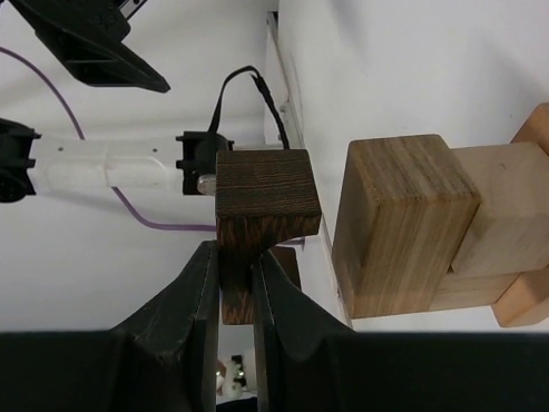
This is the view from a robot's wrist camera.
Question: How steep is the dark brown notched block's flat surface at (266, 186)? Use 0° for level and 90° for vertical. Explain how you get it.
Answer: Normal (right, down, forward): (0.00, -0.71, -0.70)
Up: (-0.99, 0.08, -0.12)
Result: 88°

